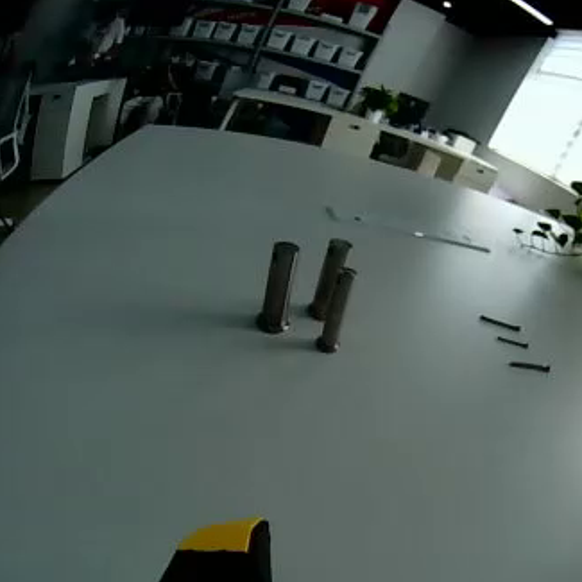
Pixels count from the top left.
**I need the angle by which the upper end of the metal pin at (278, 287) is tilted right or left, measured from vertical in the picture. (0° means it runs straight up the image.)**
right by 10°

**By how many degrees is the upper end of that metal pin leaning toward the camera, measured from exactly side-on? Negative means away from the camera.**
29

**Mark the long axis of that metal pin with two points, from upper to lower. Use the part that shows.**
(287, 242) and (271, 332)

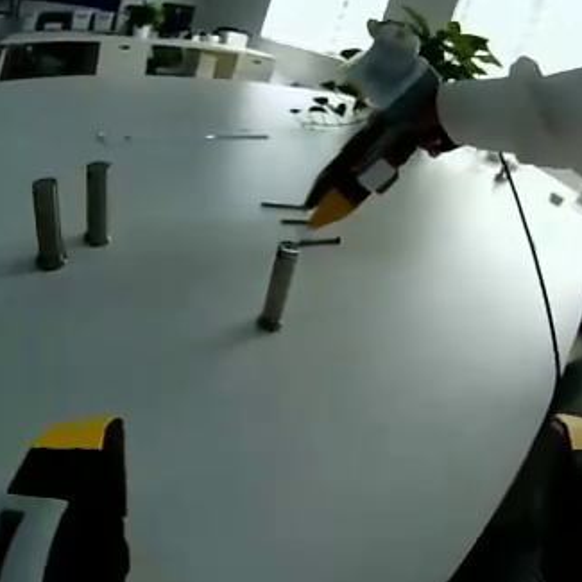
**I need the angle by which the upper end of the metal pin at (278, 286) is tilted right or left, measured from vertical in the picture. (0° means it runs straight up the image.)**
right by 15°

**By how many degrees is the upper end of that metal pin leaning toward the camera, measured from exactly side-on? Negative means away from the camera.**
37

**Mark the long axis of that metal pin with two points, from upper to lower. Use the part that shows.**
(290, 242) and (267, 330)

